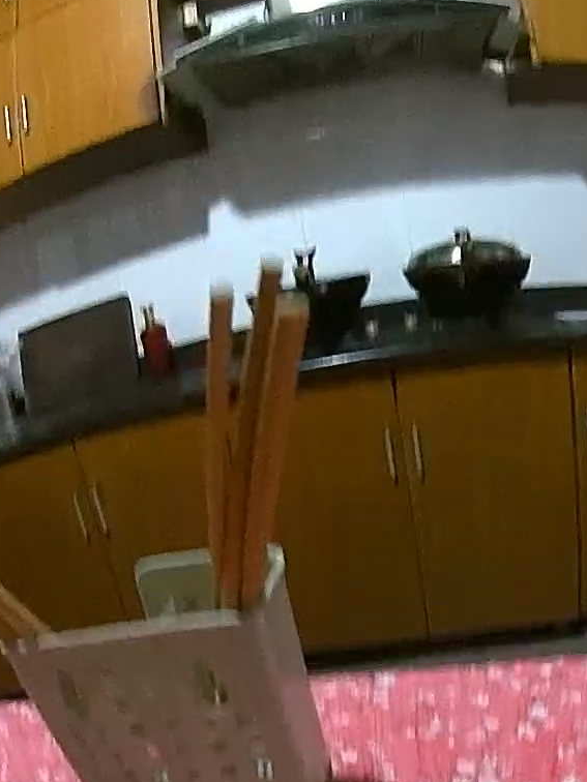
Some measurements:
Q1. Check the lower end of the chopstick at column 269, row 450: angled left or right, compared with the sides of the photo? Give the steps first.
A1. Ends: lower column 249, row 609; upper column 296, row 293
Result: left

